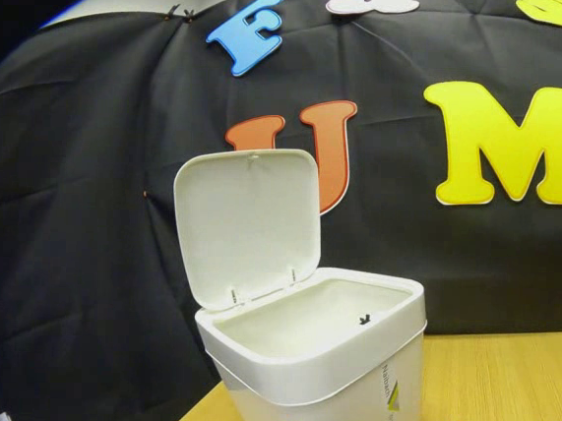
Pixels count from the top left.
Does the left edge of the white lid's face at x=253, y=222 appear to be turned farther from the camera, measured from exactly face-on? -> No.
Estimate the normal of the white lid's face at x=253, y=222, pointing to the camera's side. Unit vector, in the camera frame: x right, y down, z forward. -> [0.60, 0.04, -0.80]
